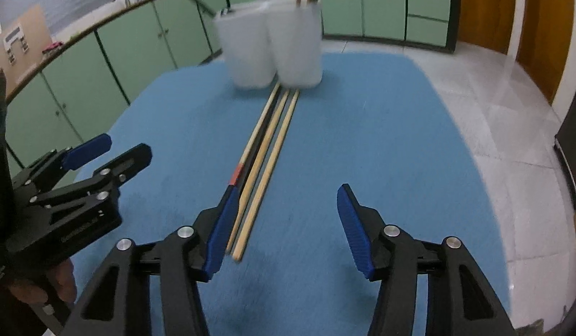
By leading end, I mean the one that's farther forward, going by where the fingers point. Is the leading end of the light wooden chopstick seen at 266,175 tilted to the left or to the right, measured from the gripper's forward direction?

To the right.

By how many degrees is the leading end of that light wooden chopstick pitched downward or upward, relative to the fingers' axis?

Upward by 29 degrees.

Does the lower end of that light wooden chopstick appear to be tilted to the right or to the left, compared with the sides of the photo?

To the left.

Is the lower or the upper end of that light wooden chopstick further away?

The upper end.

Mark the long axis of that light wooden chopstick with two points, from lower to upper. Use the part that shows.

235,260 and 298,90

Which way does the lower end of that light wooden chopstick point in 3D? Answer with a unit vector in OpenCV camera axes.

[-0.23, 0.78, -0.59]

